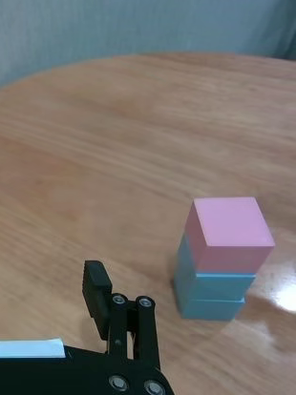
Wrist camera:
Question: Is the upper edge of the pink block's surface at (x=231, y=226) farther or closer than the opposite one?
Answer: Farther.

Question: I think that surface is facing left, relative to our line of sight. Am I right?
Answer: No.

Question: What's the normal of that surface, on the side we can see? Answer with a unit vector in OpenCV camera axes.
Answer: x=0.11, y=-0.61, z=-0.79

